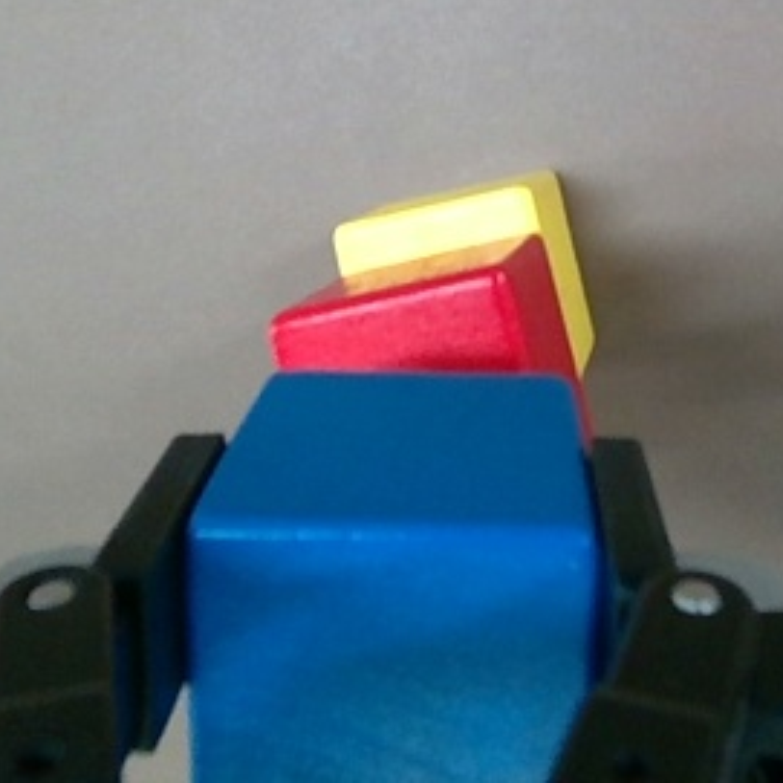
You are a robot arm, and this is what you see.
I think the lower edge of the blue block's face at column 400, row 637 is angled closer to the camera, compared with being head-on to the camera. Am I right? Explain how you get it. Normal (right, down, forward): x=-0.14, y=0.35, z=-0.93
Result: No
